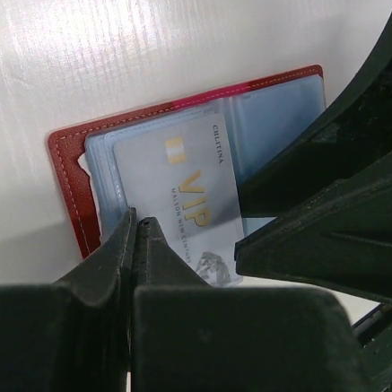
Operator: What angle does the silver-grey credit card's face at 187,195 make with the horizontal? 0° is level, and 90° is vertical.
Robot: 6°
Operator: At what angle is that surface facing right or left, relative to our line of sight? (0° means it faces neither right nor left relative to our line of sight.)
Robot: right by 28°
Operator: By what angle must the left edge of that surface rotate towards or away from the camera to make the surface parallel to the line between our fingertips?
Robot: turn it away from the camera by 23°
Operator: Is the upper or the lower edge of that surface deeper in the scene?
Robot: lower
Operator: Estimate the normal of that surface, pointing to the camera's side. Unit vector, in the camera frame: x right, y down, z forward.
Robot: (0.48, 0.17, -0.86)
